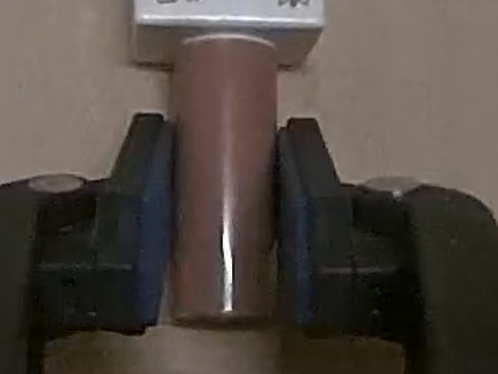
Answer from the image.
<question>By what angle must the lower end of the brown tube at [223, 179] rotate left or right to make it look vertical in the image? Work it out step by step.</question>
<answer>Ends: lower [222, 321]; upper [225, 36]
Result: turn it right by 1°</answer>
